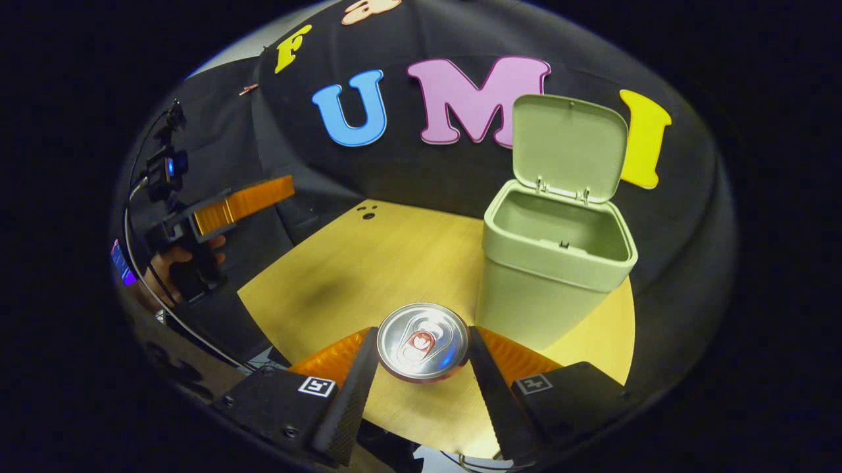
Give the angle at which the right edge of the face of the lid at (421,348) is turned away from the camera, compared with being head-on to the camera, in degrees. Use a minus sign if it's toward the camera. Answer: -1
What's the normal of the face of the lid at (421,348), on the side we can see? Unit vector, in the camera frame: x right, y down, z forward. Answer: x=-0.01, y=-0.59, z=-0.80
